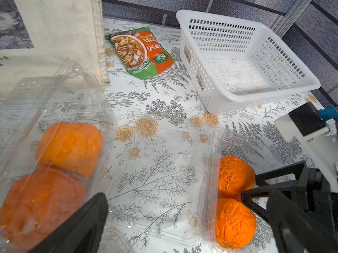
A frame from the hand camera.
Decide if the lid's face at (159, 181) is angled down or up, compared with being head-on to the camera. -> Up.
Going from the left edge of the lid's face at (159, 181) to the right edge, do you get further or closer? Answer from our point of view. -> Further.
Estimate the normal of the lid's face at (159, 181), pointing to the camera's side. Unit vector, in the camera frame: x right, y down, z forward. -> (0.26, -0.49, -0.83)
